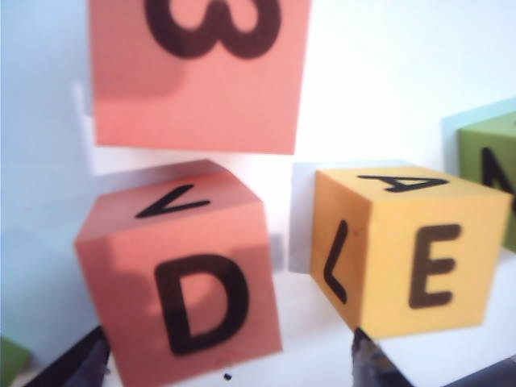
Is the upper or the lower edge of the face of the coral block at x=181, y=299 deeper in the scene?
Lower
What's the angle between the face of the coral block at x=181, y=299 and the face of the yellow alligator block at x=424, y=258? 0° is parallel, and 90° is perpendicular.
1°
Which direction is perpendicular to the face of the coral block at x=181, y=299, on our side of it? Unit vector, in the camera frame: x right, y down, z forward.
[0.20, 0.25, -0.95]
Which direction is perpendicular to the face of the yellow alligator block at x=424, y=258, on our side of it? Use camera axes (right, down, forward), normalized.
[0.18, 0.26, -0.95]
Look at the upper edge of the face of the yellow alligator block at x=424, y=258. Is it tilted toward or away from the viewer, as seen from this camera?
Toward
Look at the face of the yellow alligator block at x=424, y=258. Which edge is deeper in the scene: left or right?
Right
